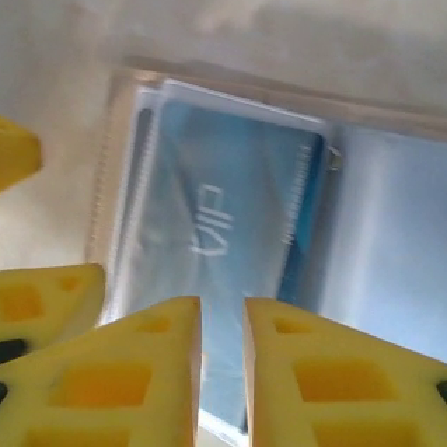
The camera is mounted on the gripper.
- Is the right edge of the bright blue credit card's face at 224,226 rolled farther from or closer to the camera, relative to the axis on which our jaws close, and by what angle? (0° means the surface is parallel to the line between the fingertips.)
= Closer by 35°
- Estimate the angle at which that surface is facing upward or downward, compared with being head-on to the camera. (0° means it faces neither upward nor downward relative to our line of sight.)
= Down by 4°
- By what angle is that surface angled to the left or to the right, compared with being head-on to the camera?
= Left by 34°
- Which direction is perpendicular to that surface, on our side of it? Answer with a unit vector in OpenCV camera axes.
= x=-0.56, y=0.06, z=-0.82
